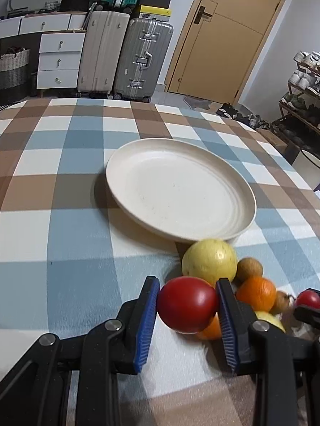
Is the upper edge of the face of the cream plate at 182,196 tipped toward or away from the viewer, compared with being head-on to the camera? Away from the viewer.
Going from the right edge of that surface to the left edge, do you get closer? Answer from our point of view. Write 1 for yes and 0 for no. 1
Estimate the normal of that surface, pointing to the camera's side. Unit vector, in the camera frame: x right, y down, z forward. x=0.24, y=-0.65, z=-0.72
